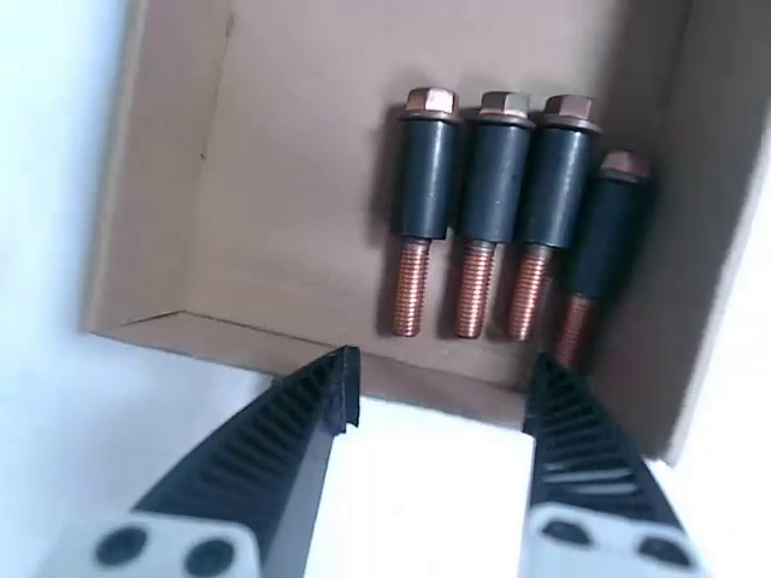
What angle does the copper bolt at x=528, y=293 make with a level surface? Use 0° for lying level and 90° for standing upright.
4°.
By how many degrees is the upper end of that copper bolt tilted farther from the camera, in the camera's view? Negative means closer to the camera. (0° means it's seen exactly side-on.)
-9
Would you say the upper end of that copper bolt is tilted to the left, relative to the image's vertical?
No.
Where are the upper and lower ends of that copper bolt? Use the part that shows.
x=540, y=244 and x=517, y=340
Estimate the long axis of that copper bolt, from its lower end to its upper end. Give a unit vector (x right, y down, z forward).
(0.18, -0.96, -0.20)
